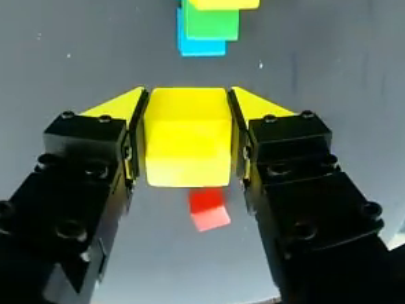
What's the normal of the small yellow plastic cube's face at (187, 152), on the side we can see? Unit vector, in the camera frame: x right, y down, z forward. [0.02, 0.57, -0.82]
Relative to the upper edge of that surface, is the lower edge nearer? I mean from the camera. Nope
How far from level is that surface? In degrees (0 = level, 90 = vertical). 7 deg
